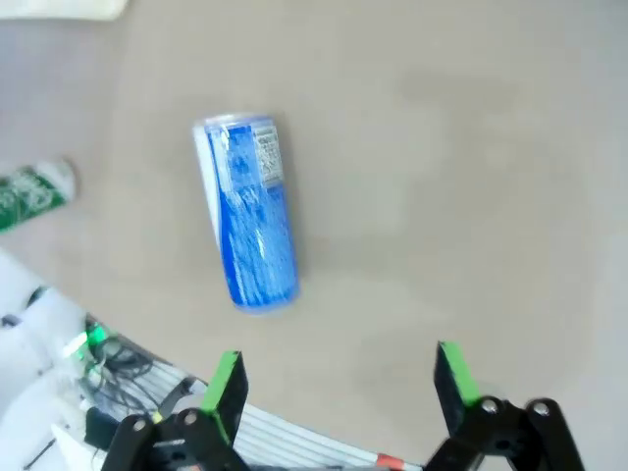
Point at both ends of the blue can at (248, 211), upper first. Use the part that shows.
(227, 114) and (271, 307)
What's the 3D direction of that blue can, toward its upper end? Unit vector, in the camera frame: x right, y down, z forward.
[-0.17, -0.94, -0.30]
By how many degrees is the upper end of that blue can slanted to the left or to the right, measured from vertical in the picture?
13 degrees to the left
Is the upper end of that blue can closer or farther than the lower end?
closer
